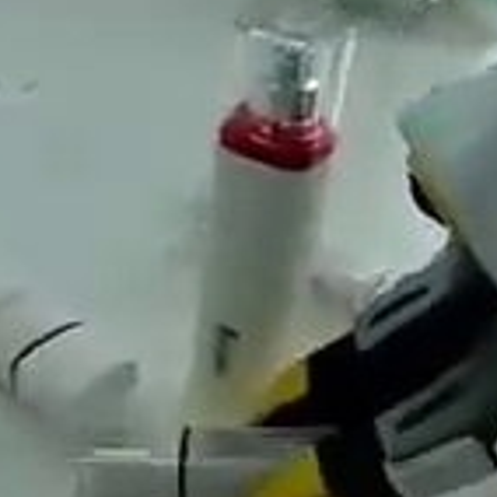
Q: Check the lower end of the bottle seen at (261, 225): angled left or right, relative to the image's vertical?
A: left
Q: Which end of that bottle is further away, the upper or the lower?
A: lower
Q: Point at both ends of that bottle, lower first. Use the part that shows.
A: (222, 425) and (296, 24)
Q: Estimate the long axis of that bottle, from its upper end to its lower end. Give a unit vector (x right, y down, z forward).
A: [-0.16, 0.87, 0.47]
